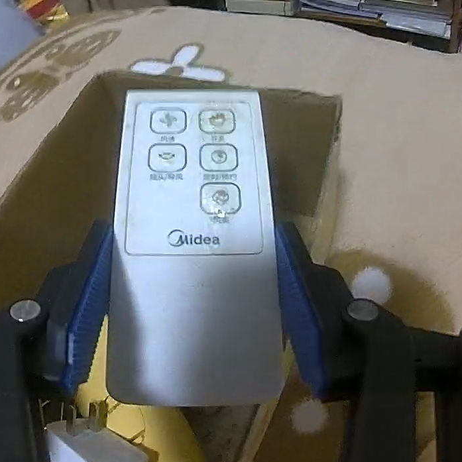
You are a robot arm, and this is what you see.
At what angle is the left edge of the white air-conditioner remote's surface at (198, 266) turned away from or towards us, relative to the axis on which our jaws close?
2 degrees away

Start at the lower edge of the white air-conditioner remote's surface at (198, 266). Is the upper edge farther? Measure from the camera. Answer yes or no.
yes

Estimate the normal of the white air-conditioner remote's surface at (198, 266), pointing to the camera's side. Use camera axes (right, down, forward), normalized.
x=0.05, y=-0.30, z=-0.95

